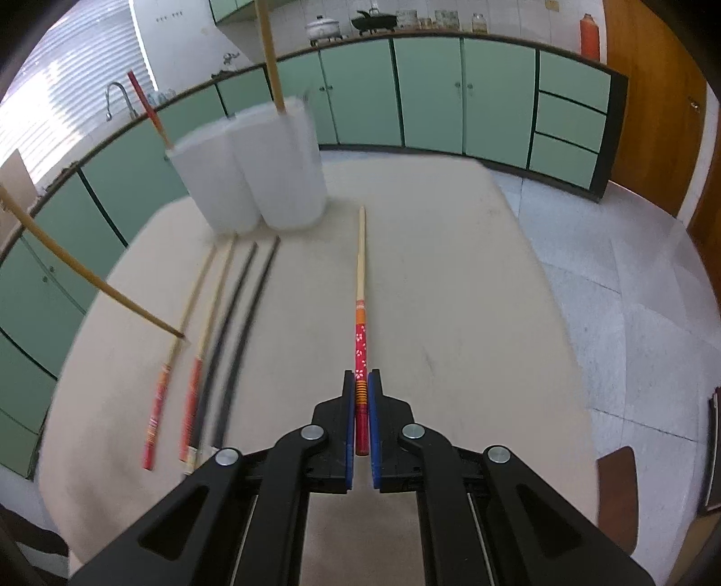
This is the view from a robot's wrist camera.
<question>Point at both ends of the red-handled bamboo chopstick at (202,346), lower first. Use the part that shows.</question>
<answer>(183,460) and (239,236)</answer>
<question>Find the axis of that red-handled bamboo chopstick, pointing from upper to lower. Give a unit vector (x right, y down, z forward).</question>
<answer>[0.09, 0.73, -0.67]</answer>
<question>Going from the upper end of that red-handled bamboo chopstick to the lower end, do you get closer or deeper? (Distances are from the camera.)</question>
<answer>Closer</answer>
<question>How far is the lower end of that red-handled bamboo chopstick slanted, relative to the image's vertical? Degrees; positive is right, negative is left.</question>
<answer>-14</answer>
